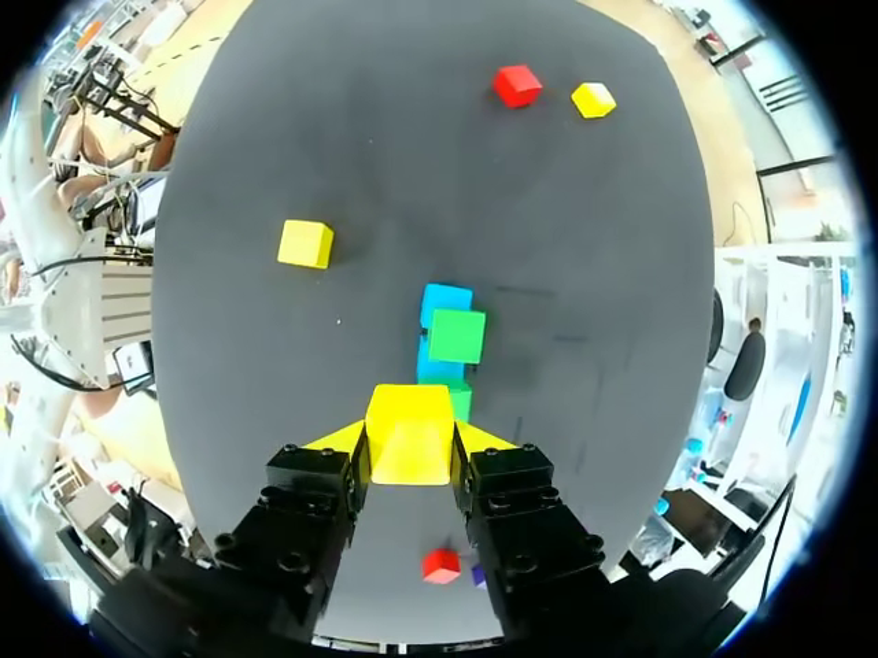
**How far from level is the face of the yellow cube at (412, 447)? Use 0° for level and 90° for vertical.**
2°

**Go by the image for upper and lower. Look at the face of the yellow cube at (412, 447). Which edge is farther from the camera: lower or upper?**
Lower

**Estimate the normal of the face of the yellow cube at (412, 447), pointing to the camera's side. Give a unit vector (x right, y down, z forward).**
x=0.08, y=0.17, z=-0.98

